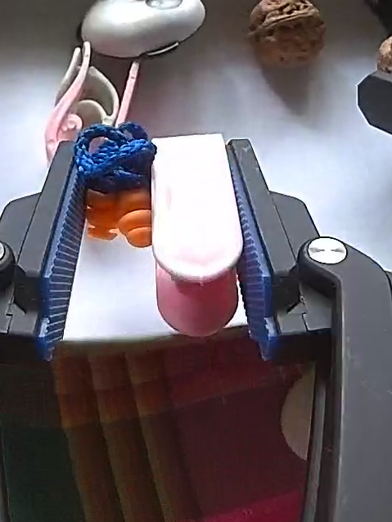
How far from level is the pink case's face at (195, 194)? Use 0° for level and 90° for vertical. 15 degrees.
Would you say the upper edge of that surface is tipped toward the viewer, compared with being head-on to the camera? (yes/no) No.
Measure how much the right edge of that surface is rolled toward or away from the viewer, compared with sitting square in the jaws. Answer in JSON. {"direction": "toward", "degrees": 2}
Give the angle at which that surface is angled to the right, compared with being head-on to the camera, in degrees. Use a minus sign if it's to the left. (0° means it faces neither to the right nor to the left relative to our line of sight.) 3
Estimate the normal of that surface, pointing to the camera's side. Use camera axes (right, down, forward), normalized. x=0.04, y=-0.47, z=-0.88
